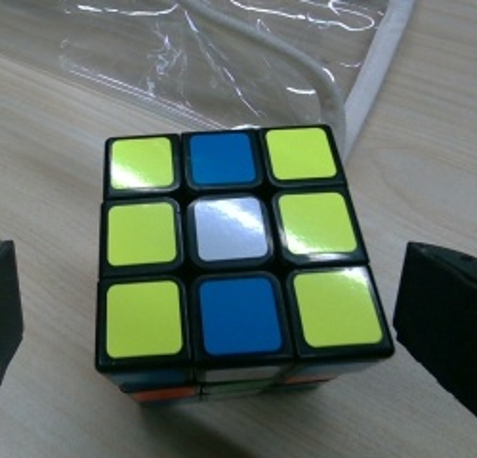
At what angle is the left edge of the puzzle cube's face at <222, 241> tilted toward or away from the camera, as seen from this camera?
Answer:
3° toward.
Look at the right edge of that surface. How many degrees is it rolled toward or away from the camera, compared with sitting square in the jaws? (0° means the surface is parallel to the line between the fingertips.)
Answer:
4° toward.
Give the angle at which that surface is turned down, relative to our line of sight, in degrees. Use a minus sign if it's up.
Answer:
-26
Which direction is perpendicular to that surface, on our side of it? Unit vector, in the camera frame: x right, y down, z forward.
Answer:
[0.08, -0.47, -0.88]
